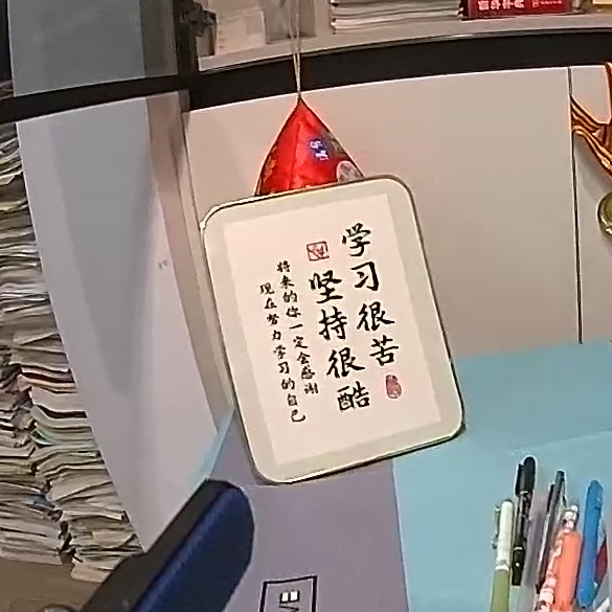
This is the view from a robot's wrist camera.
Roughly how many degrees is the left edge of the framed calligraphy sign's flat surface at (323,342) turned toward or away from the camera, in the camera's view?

5 degrees toward

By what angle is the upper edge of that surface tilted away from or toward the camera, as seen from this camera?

4 degrees away

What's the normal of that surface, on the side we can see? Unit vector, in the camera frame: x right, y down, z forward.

x=0.06, y=-0.12, z=-0.99

